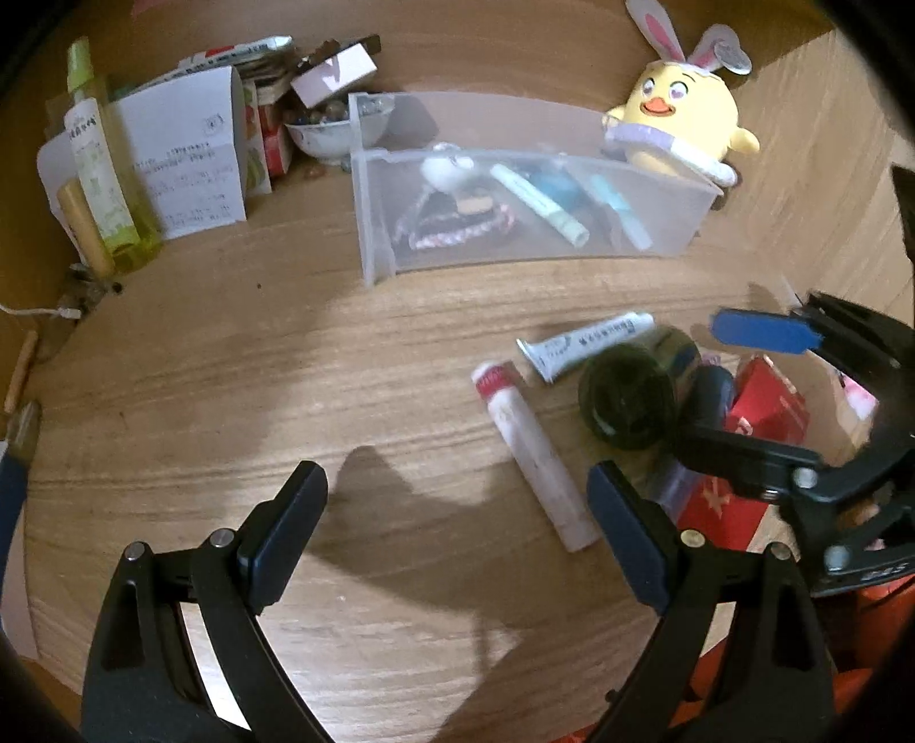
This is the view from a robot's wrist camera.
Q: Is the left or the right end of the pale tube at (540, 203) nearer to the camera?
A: Left
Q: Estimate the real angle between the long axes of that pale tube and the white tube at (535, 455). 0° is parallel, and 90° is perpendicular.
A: 87°
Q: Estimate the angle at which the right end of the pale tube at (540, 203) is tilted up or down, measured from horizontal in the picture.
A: 40° down
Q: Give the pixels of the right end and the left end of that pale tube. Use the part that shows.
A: (586, 243) and (492, 165)
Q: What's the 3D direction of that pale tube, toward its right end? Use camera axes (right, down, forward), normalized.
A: (0.72, 0.14, 0.68)
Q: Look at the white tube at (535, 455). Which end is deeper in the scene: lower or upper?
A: Upper
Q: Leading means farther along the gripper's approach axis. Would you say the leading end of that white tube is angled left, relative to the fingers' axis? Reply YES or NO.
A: YES
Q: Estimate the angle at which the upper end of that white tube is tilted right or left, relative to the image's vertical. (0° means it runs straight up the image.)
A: 30° left
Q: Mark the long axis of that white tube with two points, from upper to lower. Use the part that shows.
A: (481, 364) and (587, 545)
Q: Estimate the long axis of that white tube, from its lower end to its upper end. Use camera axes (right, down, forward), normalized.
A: (-0.41, -0.75, 0.51)
